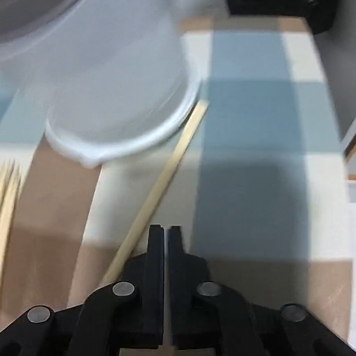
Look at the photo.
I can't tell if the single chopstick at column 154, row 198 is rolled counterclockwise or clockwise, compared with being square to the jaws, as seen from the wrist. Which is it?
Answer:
clockwise
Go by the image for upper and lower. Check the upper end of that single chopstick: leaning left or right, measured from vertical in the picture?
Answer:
right
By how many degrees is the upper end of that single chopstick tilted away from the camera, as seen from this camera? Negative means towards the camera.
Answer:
16
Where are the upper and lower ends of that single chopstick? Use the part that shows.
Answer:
column 205, row 101 and column 102, row 293
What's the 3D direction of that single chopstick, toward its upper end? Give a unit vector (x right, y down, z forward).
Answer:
[0.43, -0.84, 0.34]
